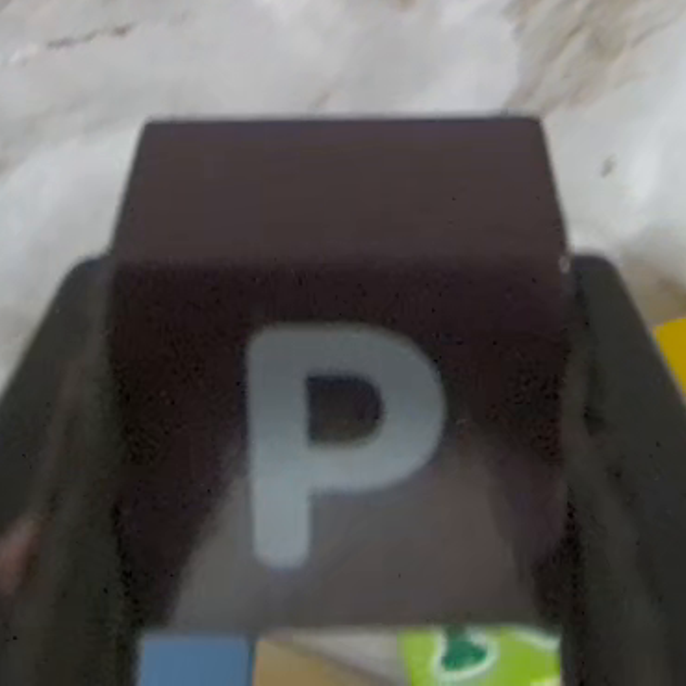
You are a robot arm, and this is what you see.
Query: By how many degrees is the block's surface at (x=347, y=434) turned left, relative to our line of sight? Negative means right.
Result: 1
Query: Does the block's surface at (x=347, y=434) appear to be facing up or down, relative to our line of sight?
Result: Down.
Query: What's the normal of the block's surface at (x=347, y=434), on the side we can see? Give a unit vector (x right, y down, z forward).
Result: [-0.02, 0.64, -0.77]
